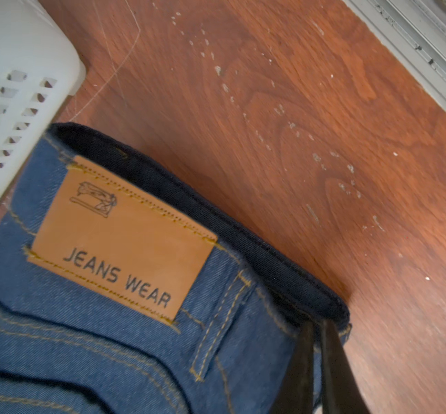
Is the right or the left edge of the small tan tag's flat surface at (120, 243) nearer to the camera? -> right
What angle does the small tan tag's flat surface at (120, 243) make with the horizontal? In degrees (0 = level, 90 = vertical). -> 16°
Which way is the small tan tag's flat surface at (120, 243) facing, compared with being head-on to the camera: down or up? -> down
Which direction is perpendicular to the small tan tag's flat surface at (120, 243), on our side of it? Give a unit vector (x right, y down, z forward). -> [-0.28, 0.15, -0.95]
